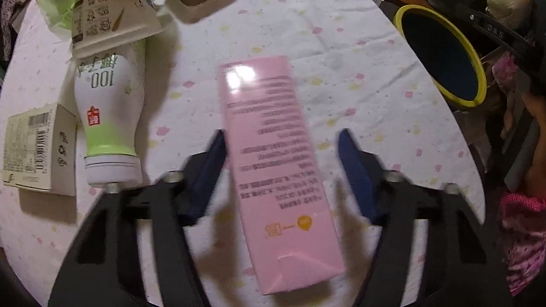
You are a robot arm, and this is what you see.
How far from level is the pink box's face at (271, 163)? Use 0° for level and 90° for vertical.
3°
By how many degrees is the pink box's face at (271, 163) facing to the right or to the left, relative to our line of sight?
Right by 6°
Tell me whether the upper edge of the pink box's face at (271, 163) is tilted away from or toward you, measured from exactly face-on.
Away
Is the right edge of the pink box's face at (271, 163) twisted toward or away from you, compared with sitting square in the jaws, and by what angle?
Away by 8°
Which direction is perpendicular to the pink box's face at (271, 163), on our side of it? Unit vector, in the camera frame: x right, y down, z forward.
(0.12, -0.20, -0.97)
